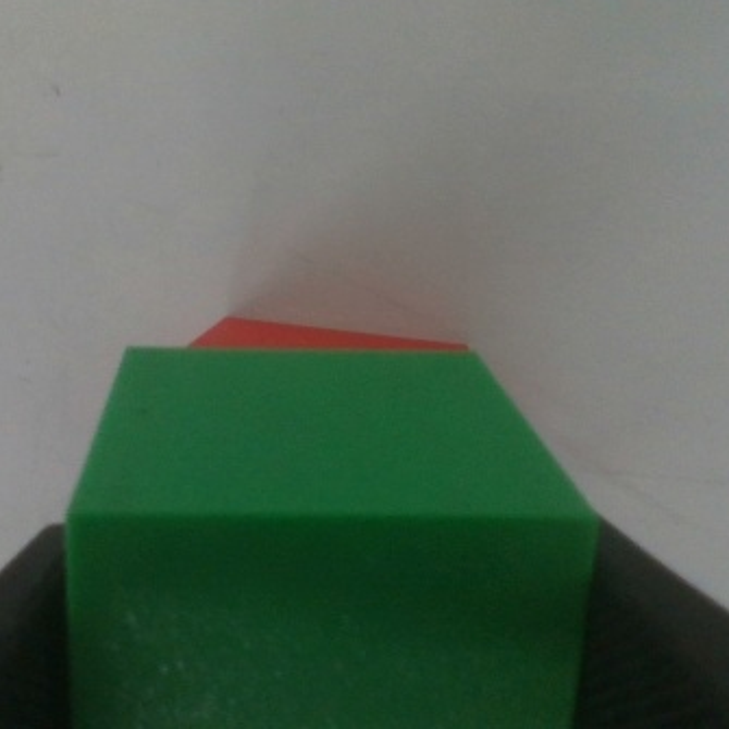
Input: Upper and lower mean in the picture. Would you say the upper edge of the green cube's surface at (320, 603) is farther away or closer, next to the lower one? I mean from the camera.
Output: closer
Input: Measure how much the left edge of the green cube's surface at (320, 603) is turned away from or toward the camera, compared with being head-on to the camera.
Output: toward by 7°
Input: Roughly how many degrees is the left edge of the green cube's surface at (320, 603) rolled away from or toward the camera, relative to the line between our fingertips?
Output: toward by 5°
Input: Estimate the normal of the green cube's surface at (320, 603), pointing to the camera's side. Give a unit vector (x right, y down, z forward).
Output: x=0.15, y=0.18, z=-0.97
